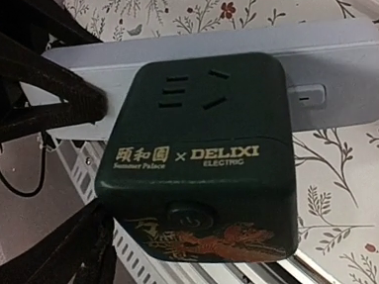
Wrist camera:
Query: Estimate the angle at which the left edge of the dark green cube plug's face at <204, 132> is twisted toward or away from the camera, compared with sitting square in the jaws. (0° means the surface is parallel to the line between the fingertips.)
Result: Away from the camera by 6°
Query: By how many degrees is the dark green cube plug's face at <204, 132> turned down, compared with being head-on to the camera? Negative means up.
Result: -43
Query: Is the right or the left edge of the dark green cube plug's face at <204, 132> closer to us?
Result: The right edge
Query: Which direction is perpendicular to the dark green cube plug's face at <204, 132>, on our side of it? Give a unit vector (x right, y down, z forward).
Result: x=-0.24, y=-0.64, z=-0.73
